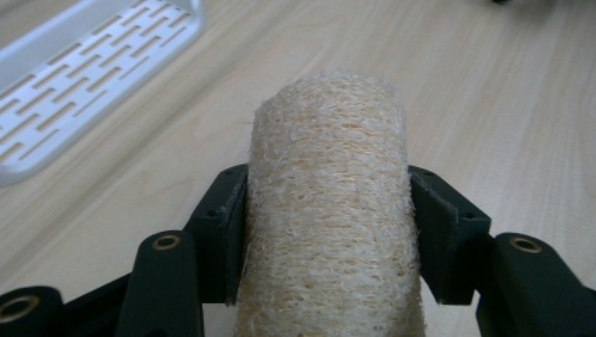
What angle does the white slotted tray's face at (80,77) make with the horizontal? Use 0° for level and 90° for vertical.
0 deg.
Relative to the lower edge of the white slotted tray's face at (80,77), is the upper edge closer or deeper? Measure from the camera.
Deeper.
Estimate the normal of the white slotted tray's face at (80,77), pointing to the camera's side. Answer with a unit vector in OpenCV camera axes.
(0.01, -0.45, -0.90)
